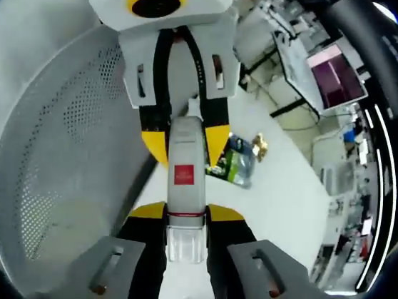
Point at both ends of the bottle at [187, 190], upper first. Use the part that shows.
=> [187, 116] and [187, 263]
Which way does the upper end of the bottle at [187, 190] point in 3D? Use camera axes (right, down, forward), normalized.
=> x=-0.03, y=-0.94, z=0.34
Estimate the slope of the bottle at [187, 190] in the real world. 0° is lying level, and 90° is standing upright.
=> 7°
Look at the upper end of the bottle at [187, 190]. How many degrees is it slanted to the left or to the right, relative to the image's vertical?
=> 0°
